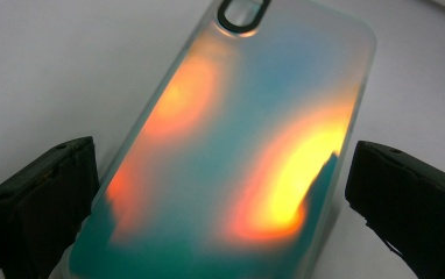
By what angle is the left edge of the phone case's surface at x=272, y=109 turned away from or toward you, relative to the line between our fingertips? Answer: 6 degrees toward
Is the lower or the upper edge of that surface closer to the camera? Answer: Lower
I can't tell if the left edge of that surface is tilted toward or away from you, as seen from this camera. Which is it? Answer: Toward
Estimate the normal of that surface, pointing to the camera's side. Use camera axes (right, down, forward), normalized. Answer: [0.19, -0.32, -0.93]
